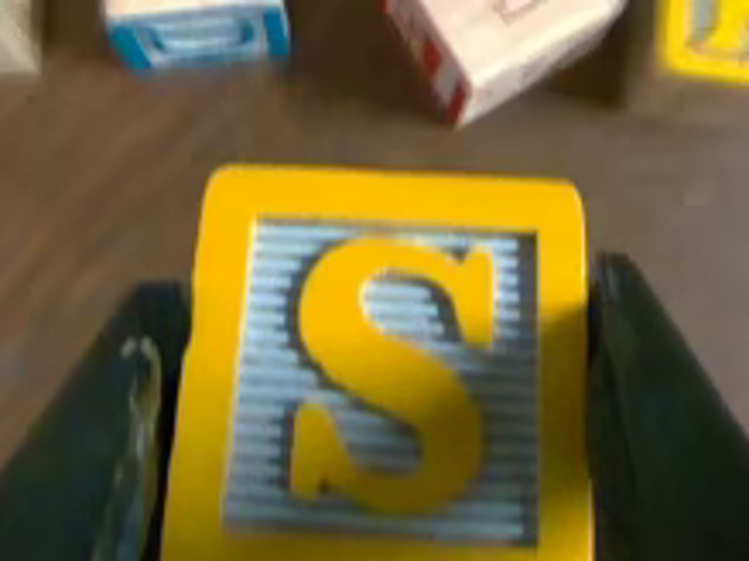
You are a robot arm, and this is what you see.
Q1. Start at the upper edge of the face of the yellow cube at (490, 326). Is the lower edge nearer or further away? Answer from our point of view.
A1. nearer

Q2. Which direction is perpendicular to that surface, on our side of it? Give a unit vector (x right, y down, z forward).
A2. [0.02, -0.21, -0.98]

